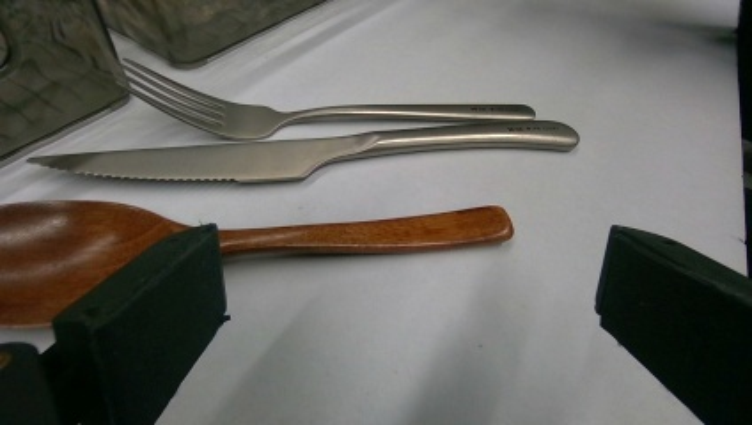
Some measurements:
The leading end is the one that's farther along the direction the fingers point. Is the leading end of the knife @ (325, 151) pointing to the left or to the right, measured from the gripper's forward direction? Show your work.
Ends: right (577, 127); left (33, 180)
Axis, left to right (right, down, forward): x=0.95, y=-0.14, z=0.28
Fingers: x=0.00, y=-0.32, z=0.95
Result: Right
